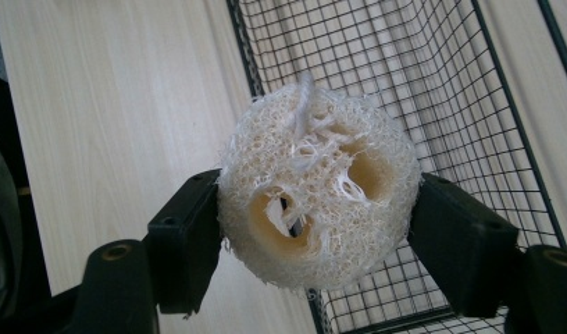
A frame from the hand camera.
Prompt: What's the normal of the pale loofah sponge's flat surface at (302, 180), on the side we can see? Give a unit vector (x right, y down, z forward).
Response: [0.02, 0.12, -0.99]

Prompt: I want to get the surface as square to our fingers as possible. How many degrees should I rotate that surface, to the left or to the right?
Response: turn it 1 degree left

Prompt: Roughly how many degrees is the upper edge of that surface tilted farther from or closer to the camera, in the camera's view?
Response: 9 degrees closer

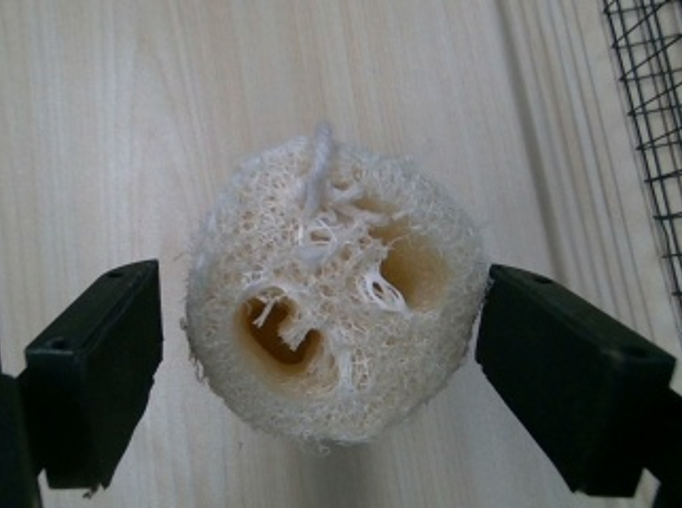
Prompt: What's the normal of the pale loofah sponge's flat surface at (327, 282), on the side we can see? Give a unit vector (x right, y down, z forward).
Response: [0.12, 0.00, -0.99]

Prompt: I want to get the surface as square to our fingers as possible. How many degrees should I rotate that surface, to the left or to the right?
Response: turn it 2 degrees right

